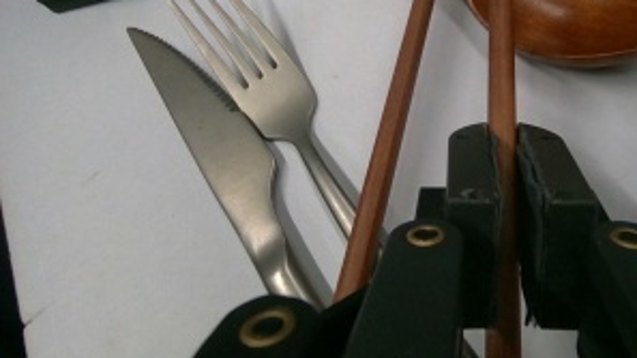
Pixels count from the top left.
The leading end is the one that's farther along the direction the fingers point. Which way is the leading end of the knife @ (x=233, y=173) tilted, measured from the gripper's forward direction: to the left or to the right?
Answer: To the left.
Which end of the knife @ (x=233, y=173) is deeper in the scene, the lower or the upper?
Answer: The upper end.
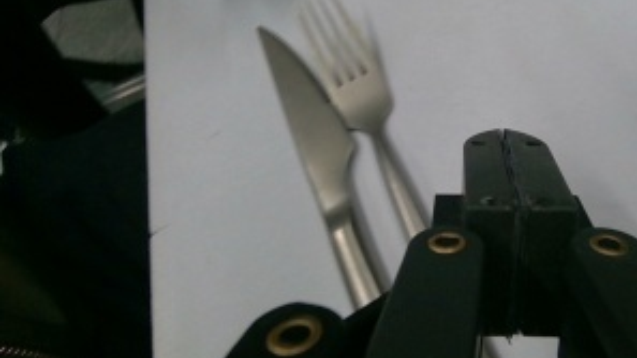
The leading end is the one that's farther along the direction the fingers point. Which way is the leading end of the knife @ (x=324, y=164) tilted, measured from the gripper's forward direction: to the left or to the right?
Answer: To the left.
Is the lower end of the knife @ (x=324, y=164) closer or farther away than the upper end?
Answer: Closer.
